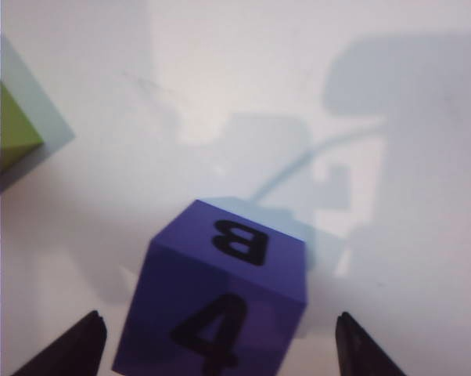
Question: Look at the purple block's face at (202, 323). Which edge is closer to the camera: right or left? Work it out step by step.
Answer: Normal (right, down, forward): x=-0.19, y=0.16, z=-0.97
Result: Right.

